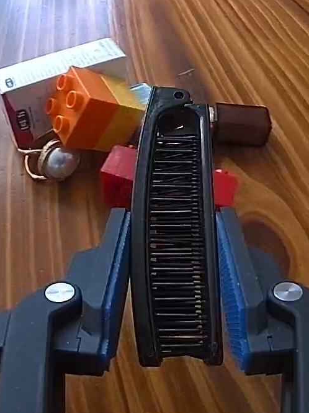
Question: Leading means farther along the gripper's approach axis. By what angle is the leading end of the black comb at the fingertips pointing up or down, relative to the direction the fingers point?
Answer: Up by 36 deg

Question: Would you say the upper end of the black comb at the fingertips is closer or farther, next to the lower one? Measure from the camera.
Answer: Farther

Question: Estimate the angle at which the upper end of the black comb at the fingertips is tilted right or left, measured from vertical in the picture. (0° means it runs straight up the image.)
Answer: 0 deg

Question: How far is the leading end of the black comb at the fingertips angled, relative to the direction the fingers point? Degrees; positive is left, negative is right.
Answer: -1

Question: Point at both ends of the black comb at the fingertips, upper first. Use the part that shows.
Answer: (174, 87) and (174, 366)

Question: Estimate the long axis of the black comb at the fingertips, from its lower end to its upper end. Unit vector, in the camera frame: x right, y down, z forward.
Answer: [0.03, -0.90, 0.44]

